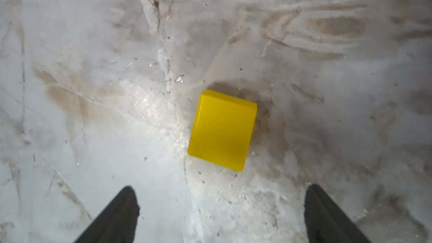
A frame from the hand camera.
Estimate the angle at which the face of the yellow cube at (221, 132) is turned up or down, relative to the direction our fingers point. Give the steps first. Normal (right, down, forward): x=-0.14, y=0.27, z=-0.95
Fingers: x=0.01, y=-0.65, z=0.76
Result: 24° up
